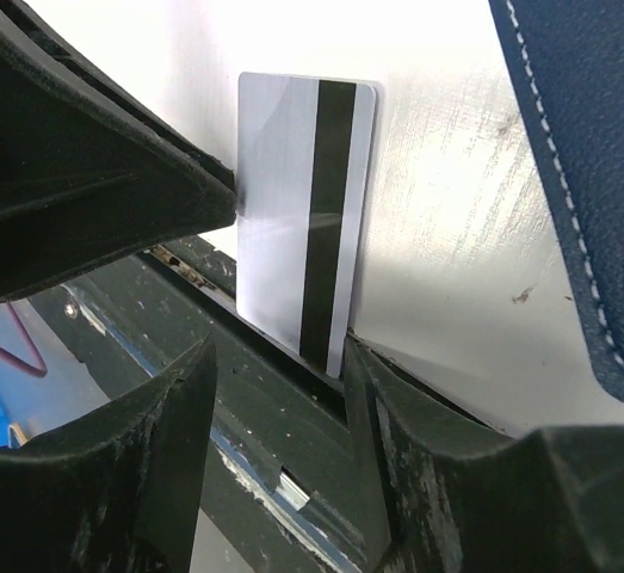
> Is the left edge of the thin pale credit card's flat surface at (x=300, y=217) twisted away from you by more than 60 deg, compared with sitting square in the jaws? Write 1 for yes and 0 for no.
0
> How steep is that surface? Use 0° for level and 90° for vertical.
0 deg
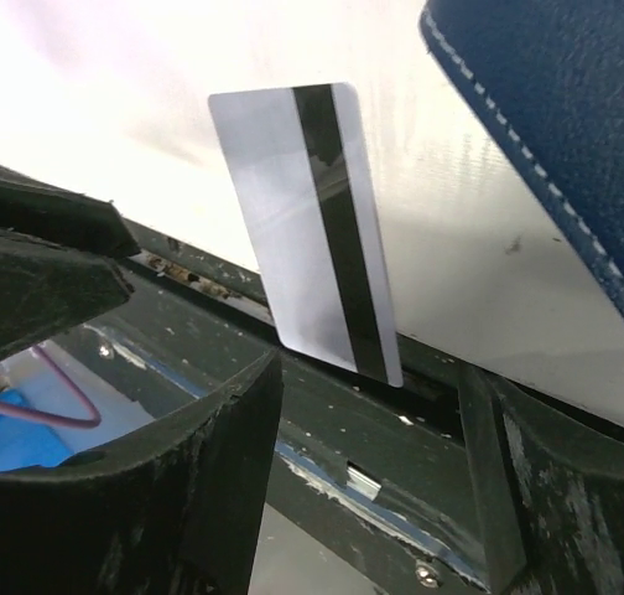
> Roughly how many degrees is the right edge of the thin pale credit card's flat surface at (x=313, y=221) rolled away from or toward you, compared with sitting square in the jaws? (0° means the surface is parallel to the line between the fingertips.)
toward me by 36 deg
